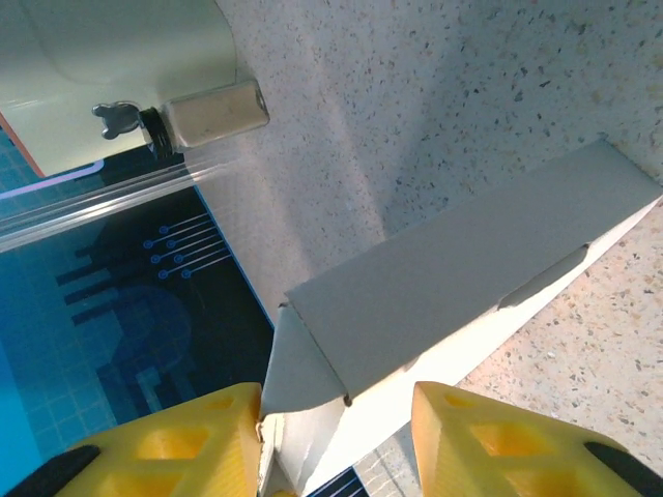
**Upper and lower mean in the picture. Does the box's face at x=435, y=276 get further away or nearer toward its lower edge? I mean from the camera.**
nearer

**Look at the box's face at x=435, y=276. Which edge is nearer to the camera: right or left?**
the left edge

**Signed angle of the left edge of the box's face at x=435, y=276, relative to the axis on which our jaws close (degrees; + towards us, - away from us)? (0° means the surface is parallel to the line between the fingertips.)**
7

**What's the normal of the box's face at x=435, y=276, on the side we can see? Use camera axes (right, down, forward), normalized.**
x=0.11, y=-0.57, z=-0.81

